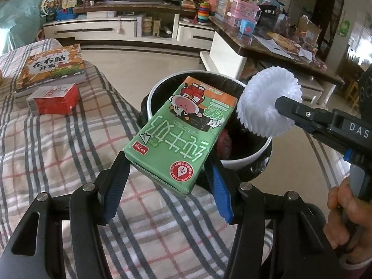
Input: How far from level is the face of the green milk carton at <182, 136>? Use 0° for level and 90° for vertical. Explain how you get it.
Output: Normal (right, down, forward): [0.12, -0.49, -0.87]
Up: [0.18, -0.57, -0.80]
Result: 7°.
